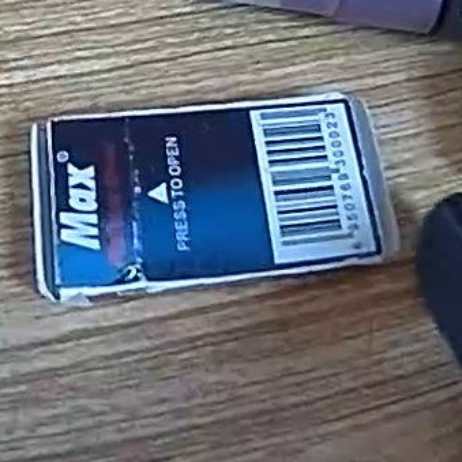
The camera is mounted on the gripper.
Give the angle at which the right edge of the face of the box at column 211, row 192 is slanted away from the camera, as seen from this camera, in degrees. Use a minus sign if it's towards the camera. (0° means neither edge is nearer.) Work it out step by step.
Normal (right, down, forward): [0.14, -0.33, -0.93]
Result: 7

